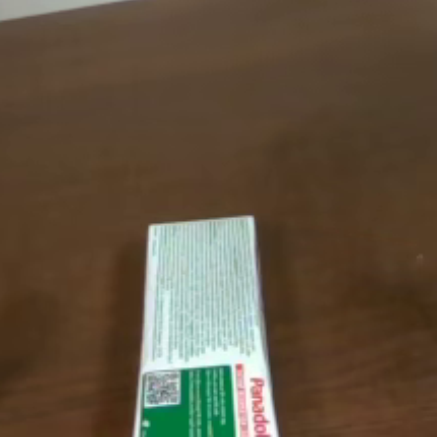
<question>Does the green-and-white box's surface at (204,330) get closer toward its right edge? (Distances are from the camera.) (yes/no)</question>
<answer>Yes</answer>
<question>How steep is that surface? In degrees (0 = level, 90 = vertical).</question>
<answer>3 deg</answer>
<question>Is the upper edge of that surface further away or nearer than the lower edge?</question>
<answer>Further away</answer>
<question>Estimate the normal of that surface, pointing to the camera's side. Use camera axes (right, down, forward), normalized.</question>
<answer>x=-0.14, y=-0.75, z=-0.65</answer>
